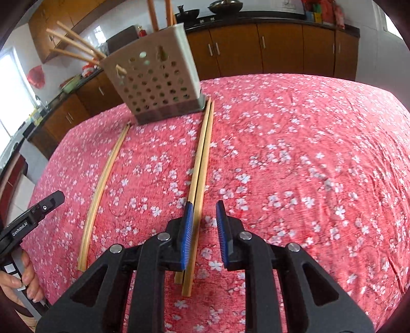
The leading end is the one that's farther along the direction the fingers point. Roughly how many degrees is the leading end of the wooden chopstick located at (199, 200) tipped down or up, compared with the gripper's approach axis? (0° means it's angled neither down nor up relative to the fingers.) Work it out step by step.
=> Ends: upper (212, 101); lower (186, 296)
Axis, lower to upper (right, down, forward): [0.10, -0.80, 0.59]
Fingers: [0.00, -0.26, 0.97]
Result: up by 39°
